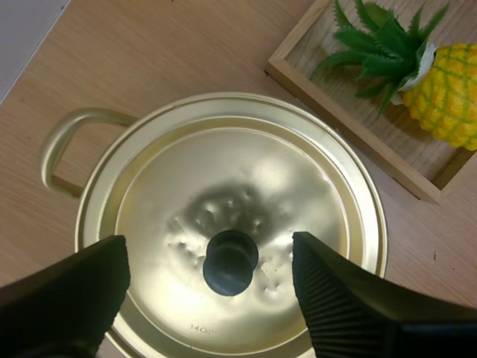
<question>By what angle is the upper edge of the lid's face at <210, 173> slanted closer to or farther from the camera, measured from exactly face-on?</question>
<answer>Closer by 4°.</answer>
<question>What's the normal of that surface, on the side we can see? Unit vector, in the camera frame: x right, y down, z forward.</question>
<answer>(-0.04, 0.08, -1.00)</answer>
